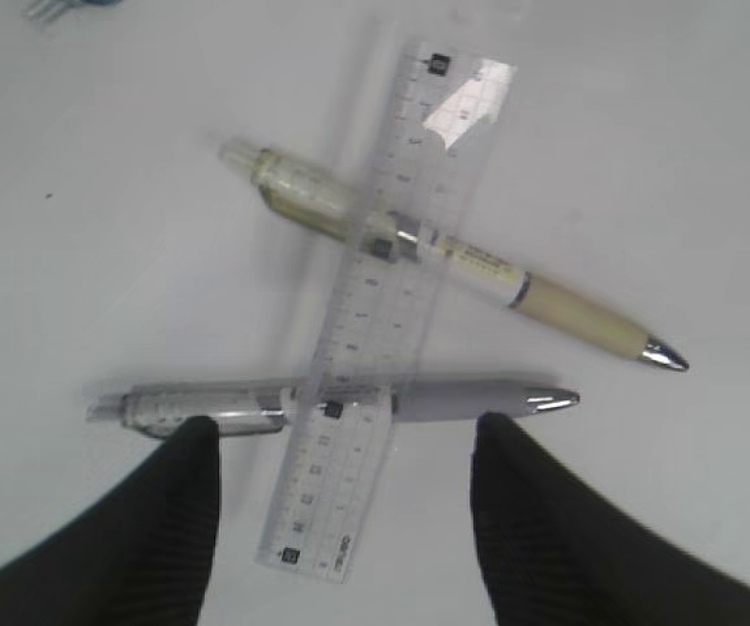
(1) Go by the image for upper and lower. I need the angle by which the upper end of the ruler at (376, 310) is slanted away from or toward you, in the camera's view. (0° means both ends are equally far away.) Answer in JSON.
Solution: {"direction": "toward", "degrees": 15}
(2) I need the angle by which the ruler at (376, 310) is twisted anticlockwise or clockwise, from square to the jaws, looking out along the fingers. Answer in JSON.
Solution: {"direction": "clockwise", "degrees": 17}
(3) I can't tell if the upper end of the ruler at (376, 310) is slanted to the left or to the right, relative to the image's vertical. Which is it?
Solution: right
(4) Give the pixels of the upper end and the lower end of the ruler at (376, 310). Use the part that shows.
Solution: (462, 49) and (290, 574)
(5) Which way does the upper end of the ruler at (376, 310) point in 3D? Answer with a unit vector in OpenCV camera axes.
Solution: [0.30, -0.93, -0.22]
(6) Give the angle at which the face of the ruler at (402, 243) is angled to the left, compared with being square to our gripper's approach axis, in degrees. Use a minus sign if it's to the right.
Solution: 4
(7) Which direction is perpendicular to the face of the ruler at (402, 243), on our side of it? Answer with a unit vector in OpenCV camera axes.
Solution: [-0.01, 0.23, -0.97]
